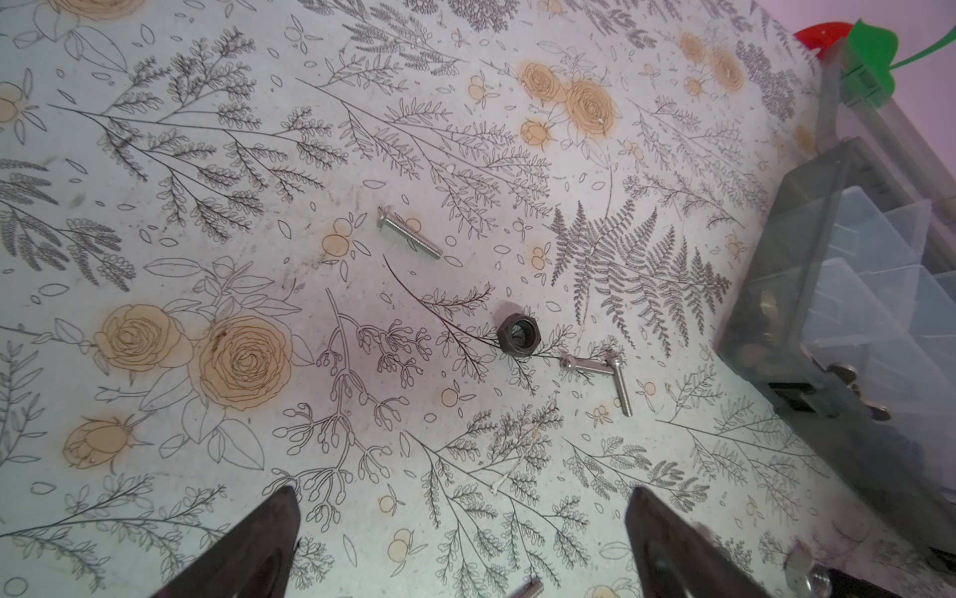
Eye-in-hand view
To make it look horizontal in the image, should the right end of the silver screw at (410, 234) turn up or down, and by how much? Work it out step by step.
Ends: right (441, 257); left (377, 210)
Result: Turn it 36° up
